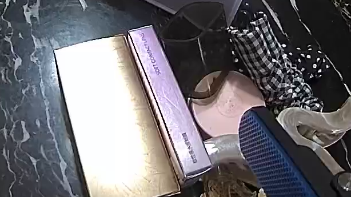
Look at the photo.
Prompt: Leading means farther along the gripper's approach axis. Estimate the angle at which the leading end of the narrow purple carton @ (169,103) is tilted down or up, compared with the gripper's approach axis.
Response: Up by 34 degrees.

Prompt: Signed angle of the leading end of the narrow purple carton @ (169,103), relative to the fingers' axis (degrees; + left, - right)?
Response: 16

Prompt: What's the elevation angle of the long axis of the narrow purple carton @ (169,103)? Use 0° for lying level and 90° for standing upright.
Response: 1 degree.

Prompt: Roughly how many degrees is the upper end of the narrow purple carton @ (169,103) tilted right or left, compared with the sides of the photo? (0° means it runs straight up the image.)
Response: Left by 21 degrees.

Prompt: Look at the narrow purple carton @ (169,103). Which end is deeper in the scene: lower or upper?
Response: Upper.

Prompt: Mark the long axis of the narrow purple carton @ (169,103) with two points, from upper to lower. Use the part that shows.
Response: (139,27) and (197,178)

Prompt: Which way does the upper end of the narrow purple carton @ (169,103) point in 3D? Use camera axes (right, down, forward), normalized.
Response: x=-0.35, y=-0.87, z=0.33

